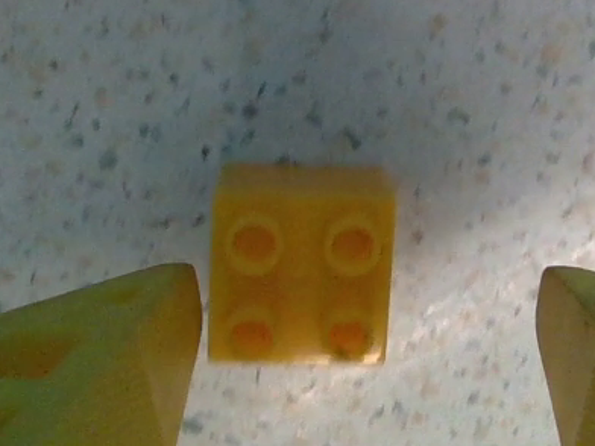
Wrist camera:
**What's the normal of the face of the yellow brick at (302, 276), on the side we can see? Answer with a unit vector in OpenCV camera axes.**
x=0.02, y=0.31, z=-0.95

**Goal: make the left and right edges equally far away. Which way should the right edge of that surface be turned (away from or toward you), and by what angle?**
Turn it 2° toward me.

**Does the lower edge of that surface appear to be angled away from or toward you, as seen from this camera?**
Away from me.

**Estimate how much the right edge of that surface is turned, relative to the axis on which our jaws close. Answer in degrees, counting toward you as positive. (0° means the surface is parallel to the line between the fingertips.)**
-8

